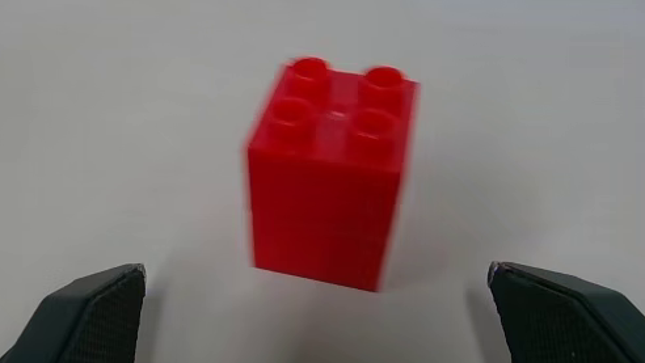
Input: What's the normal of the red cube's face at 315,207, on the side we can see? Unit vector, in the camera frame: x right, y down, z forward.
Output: [-0.17, 0.65, -0.74]
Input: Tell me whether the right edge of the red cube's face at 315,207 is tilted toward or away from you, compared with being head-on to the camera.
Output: toward me
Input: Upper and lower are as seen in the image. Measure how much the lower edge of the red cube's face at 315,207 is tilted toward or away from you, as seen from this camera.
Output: away from me by 44 deg
